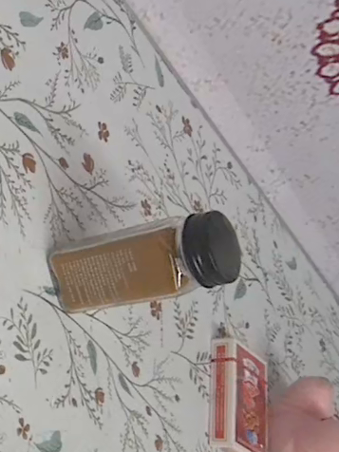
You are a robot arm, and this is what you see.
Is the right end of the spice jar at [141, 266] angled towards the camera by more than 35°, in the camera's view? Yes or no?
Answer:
No
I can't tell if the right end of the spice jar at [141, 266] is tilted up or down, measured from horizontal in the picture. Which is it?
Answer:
Up
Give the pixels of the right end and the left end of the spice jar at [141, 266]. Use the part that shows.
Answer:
[239, 244] and [54, 285]
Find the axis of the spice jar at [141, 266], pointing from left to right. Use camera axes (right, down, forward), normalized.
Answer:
(0.90, -0.24, -0.35)
